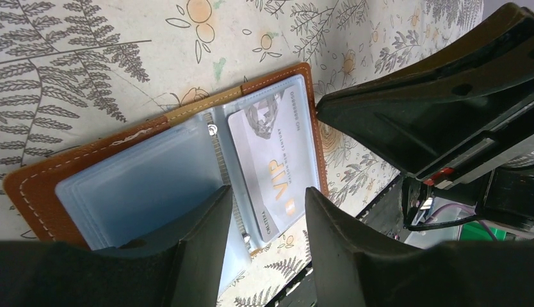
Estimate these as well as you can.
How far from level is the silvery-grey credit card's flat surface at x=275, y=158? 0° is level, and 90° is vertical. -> 1°
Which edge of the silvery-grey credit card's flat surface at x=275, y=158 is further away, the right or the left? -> right
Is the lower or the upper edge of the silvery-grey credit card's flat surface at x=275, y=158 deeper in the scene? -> lower
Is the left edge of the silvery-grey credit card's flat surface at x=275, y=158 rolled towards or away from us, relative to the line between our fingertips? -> towards
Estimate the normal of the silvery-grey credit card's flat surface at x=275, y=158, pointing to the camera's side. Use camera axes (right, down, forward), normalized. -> x=0.67, y=0.18, z=-0.72
